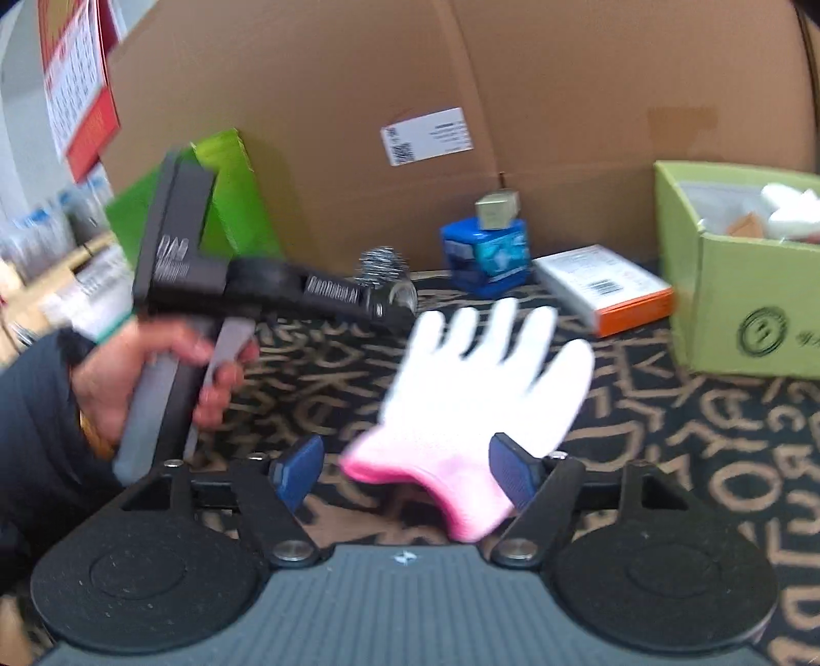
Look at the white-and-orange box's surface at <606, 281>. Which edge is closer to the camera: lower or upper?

lower

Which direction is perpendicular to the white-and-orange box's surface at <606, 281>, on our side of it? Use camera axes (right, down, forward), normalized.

x=-0.26, y=-0.84, z=-0.47

